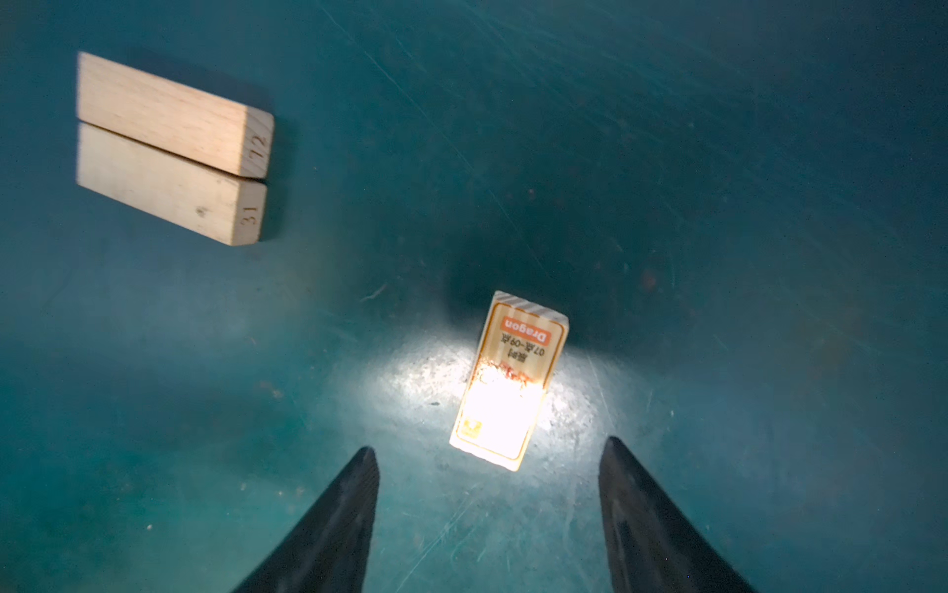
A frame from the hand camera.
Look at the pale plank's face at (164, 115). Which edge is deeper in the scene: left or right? left
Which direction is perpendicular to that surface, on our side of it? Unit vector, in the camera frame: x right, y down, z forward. x=-0.17, y=0.24, z=-0.95
